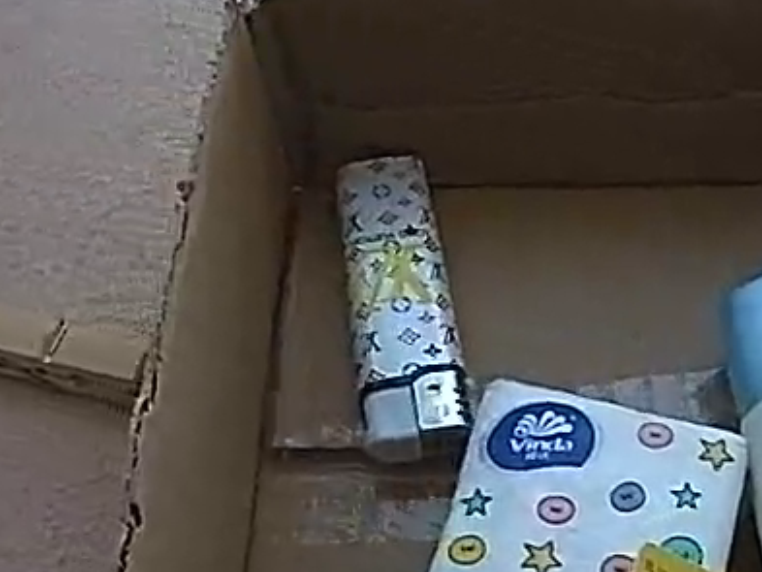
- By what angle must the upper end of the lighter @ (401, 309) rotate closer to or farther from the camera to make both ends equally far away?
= turn it 38 degrees closer to the camera
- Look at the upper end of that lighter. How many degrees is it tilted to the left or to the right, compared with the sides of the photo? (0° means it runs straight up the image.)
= 7 degrees to the left
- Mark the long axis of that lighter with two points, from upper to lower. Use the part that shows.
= (382, 157) and (418, 462)
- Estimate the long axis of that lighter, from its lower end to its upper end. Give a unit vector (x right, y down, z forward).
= [-0.08, -0.77, 0.63]
